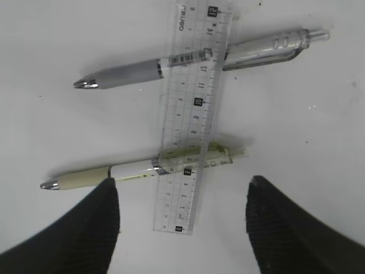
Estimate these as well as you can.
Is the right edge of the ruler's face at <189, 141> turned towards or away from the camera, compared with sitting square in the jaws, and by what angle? towards by 8°
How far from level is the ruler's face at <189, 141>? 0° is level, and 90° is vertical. 3°
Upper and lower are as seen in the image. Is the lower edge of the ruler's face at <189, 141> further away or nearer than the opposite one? further away
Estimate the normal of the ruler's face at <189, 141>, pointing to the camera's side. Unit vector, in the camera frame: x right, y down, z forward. [-0.11, 0.40, -0.91]
